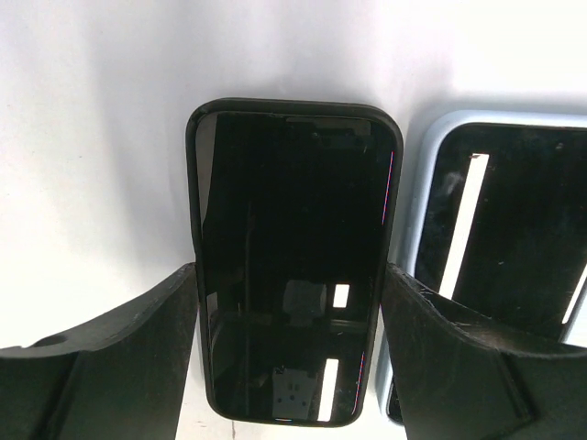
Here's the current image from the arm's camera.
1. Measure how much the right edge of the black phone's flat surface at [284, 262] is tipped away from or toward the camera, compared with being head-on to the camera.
4° toward
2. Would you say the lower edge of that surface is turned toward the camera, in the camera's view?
no
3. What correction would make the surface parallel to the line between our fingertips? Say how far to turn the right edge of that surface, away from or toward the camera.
turn it 2° away from the camera
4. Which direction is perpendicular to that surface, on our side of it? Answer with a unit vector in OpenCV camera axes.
x=-0.04, y=0.37, z=-0.93
